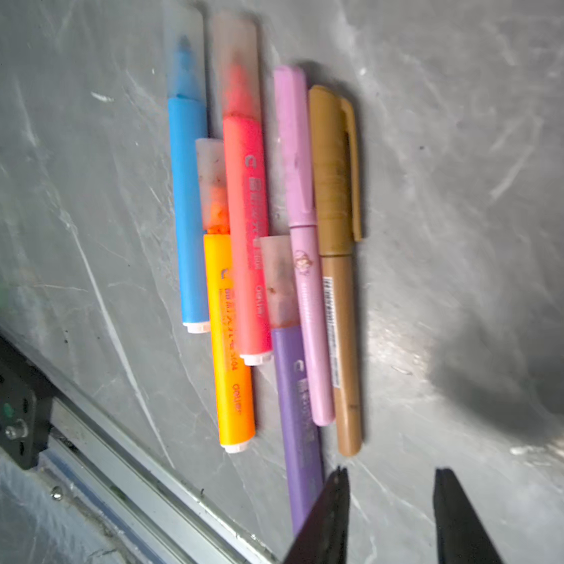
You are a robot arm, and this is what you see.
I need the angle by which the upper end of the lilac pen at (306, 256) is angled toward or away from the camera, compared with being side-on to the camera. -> 4° toward the camera
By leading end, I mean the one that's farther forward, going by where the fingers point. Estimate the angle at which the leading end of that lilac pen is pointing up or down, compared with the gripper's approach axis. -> 73° up
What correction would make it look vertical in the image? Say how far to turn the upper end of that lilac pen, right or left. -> Turn it 6° right
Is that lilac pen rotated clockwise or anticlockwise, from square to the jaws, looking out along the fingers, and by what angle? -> 4° anticlockwise
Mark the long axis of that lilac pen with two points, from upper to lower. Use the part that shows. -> (287, 66) and (324, 426)
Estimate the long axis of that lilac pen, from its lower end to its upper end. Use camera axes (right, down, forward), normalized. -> (-0.12, -0.99, -0.12)
